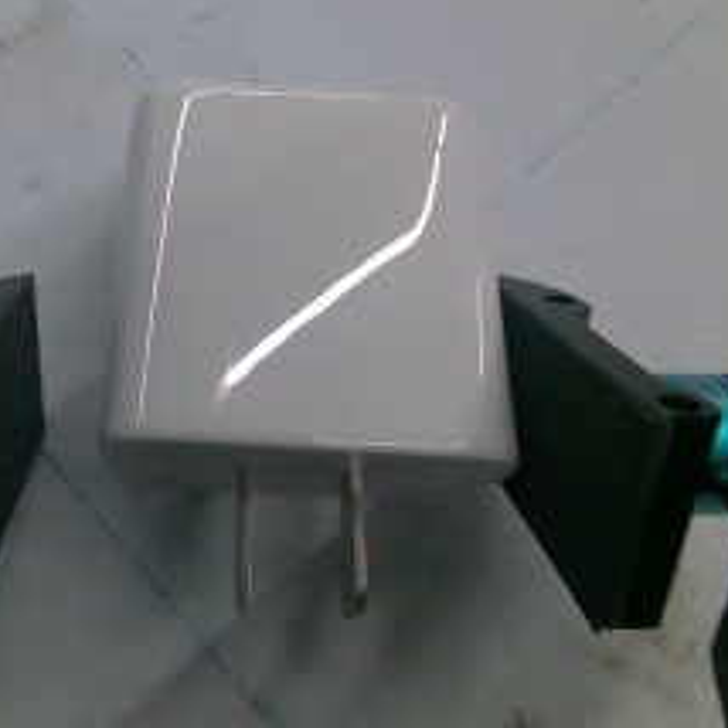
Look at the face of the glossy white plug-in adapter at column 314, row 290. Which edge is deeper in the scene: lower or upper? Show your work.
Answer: Normal (right, down, forward): [0.26, -0.26, -0.93]
Result: the upper edge
